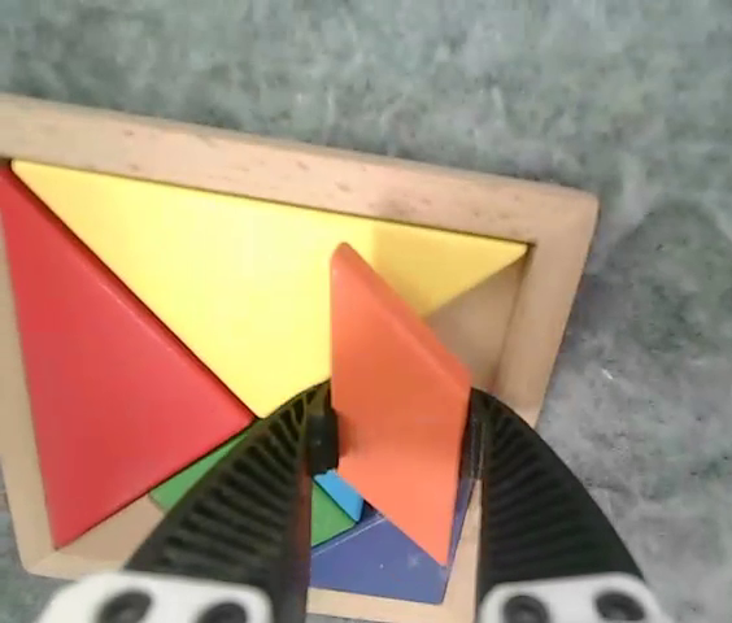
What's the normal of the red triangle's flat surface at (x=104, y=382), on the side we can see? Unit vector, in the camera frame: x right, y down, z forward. [-0.15, 0.42, -0.90]
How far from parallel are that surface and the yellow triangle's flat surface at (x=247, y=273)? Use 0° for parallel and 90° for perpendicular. 2 deg.
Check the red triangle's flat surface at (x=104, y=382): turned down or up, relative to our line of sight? Down.
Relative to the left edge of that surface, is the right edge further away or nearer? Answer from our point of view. Nearer.
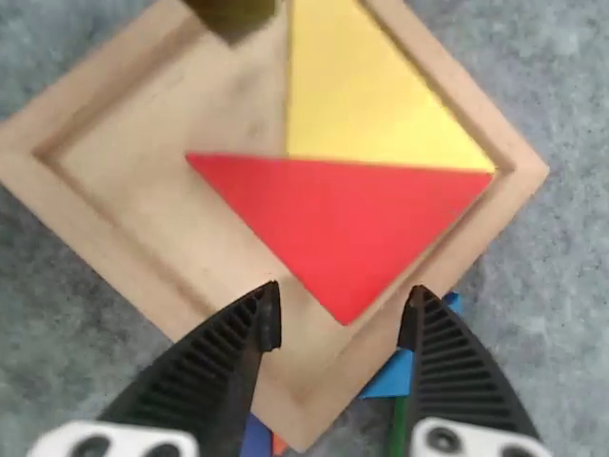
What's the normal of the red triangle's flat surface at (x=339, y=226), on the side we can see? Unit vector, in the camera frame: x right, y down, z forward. [0.20, 0.01, -0.98]
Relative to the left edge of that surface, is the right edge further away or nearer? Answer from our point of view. Further away.
